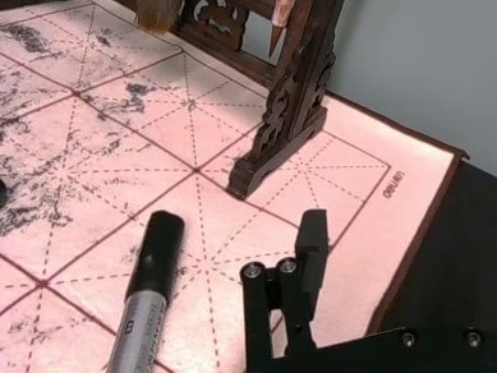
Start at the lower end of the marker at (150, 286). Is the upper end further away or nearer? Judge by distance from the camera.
further away
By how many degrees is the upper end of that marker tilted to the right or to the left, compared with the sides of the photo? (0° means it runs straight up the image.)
to the right by 15°
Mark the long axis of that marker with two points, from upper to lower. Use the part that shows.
(170, 212) and (126, 372)
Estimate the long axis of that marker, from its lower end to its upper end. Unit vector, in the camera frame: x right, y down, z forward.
x=0.07, y=-0.76, z=0.65
